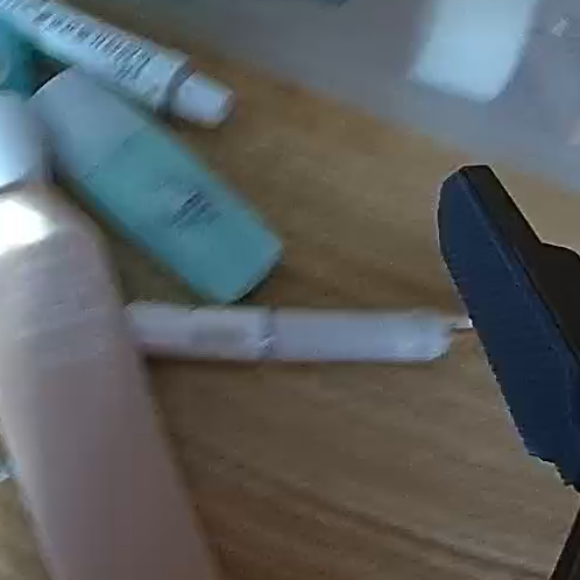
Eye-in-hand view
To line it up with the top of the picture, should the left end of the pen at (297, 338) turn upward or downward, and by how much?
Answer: Turn it down by 1 degree
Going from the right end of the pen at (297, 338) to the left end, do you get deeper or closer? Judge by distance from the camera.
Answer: Closer
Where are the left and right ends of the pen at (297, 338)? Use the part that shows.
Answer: (124, 327) and (469, 335)
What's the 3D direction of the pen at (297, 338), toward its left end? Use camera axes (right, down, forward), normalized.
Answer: (-0.99, -0.05, -0.12)
